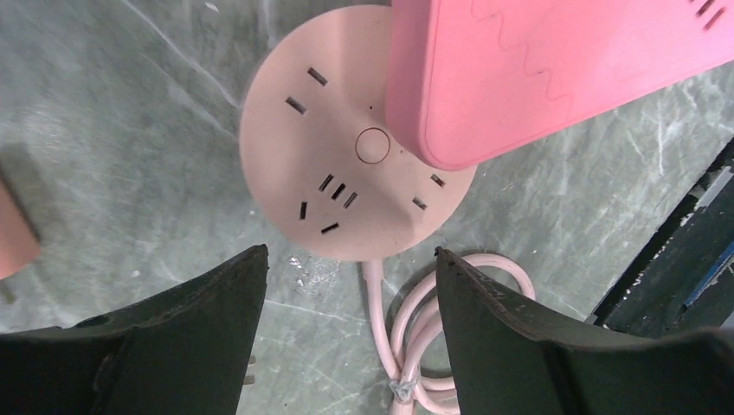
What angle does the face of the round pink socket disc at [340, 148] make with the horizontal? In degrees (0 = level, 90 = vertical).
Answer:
1 degree
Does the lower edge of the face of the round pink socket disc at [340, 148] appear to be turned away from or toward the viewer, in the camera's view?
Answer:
away from the viewer
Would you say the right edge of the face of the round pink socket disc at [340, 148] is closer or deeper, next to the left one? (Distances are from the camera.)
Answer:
deeper
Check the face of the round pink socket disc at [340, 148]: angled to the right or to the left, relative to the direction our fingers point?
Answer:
to the right
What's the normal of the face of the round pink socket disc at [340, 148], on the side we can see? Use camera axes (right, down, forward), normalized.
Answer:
[0.29, 0.34, -0.90]
